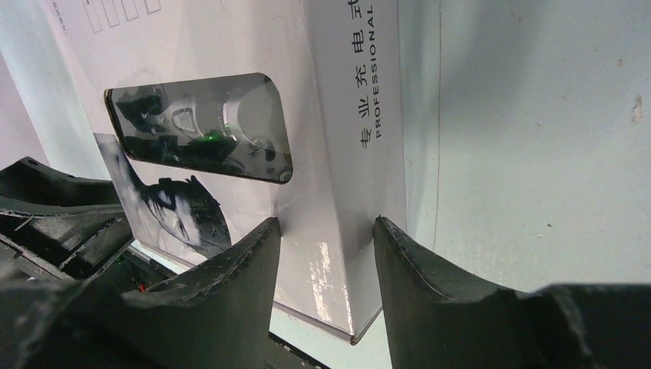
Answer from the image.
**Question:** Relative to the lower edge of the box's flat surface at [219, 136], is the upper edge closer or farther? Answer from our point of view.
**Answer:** closer

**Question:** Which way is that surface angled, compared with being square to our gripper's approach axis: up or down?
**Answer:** up

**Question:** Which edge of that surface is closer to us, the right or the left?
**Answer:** right

